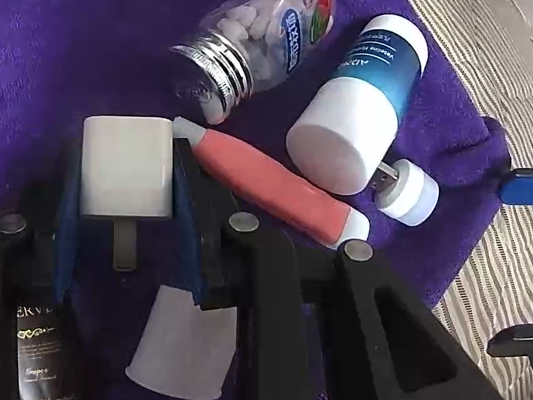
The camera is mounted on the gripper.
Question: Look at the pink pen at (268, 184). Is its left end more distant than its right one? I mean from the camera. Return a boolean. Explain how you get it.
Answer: Ends: left (172, 122); right (363, 243)
Axis, right to left (right, down, forward): x=-0.80, y=-0.51, z=-0.30
Result: False

